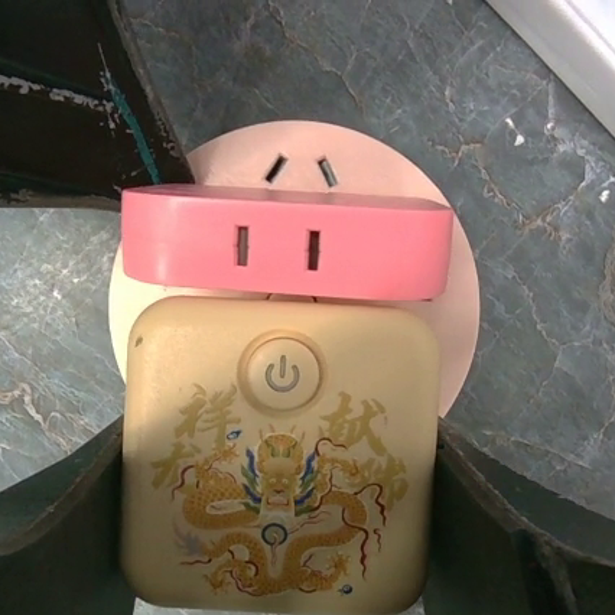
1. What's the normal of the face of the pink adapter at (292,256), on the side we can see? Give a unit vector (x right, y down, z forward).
x=0.01, y=0.03, z=-1.00
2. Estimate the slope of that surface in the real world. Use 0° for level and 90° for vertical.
1°
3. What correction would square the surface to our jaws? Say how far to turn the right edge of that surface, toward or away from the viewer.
turn it 1° away from the viewer
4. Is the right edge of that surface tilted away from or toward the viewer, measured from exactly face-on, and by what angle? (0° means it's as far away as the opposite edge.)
1° toward the viewer
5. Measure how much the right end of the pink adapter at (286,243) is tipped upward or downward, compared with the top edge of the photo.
3° downward
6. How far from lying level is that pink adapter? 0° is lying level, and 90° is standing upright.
1°
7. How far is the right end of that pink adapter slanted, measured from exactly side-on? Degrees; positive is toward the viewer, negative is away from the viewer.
2
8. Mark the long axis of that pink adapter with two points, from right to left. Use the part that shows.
(451,252) and (121,235)
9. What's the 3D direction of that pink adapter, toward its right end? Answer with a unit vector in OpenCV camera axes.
x=1.00, y=0.05, z=0.01
